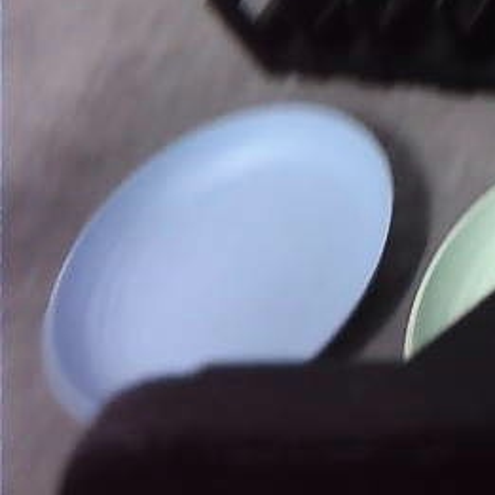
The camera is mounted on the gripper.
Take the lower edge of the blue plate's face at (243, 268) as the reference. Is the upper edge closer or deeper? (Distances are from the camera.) Deeper
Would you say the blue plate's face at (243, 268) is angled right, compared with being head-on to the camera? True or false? False
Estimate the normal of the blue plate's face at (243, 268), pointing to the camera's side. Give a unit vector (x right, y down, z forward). x=-0.48, y=-0.49, z=-0.73
